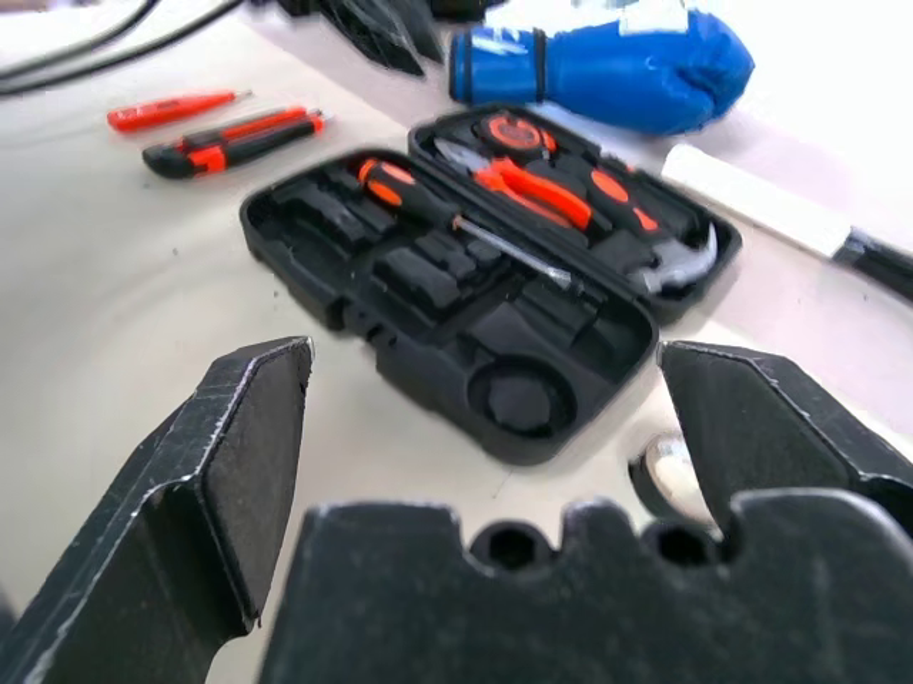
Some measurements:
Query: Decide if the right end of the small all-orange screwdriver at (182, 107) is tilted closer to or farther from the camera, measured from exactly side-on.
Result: Farther
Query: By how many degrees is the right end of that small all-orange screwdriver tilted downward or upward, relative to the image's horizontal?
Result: Up by 13 degrees
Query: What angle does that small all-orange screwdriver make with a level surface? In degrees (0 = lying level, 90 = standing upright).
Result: 7 degrees
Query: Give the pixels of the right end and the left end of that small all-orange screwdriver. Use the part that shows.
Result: (250, 92) and (109, 124)
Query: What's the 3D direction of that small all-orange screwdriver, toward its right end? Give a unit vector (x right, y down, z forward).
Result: x=0.61, y=-0.47, z=0.64
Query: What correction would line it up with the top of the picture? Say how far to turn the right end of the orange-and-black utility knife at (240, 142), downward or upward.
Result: Turn it down by 19 degrees
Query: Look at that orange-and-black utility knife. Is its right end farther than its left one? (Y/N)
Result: Y
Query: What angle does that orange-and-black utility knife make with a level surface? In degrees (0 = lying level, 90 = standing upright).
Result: 5 degrees
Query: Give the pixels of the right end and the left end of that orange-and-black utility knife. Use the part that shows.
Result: (326, 113) and (150, 173)
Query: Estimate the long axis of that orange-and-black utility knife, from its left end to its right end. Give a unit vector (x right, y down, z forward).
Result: x=0.62, y=-0.50, z=0.61
